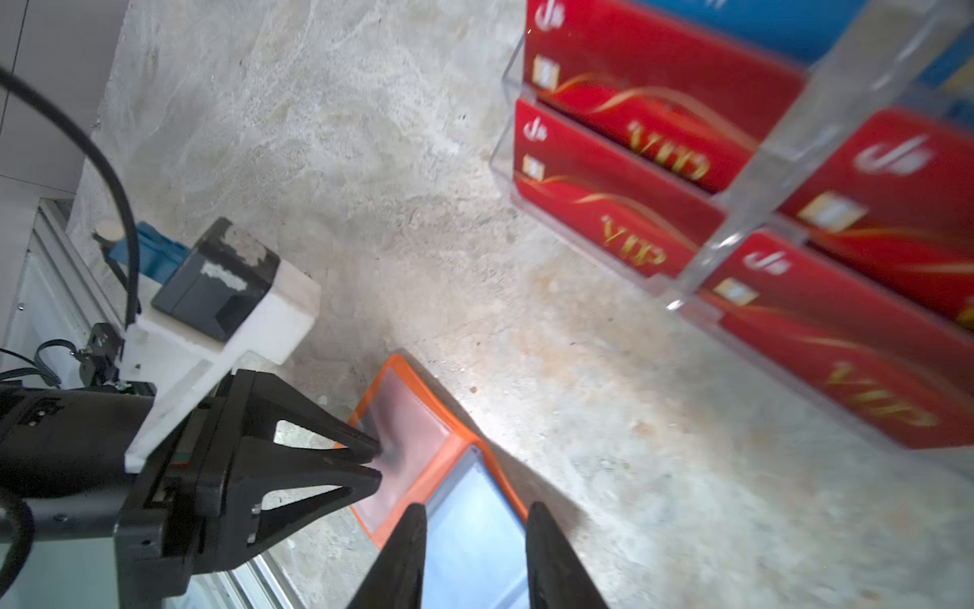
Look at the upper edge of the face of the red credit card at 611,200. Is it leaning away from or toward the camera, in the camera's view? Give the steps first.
Normal (right, down, forward): x=-0.65, y=0.68, z=-0.34
Result: toward the camera
